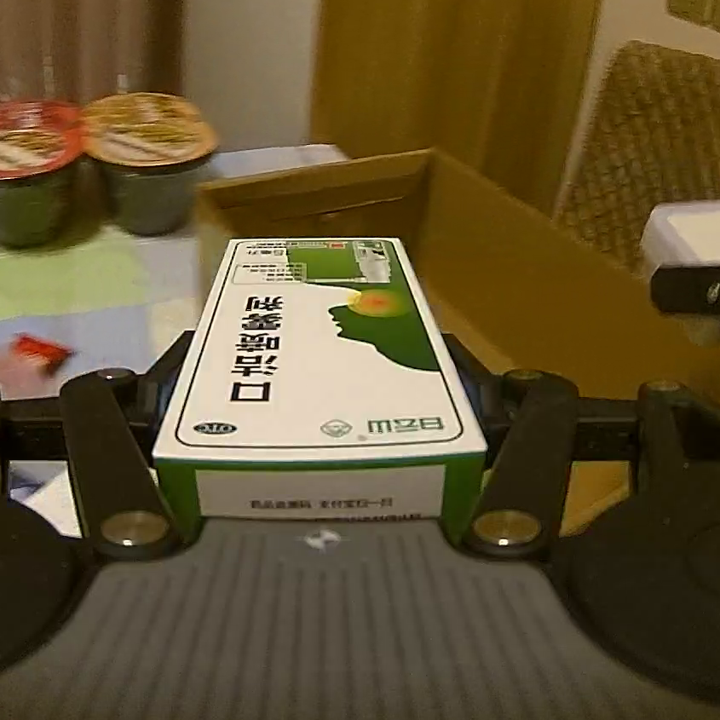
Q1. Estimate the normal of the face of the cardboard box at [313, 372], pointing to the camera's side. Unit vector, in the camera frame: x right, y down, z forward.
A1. [0.03, -0.84, -0.54]

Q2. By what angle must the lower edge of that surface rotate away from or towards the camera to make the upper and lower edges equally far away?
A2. turn it away from the camera by 56°

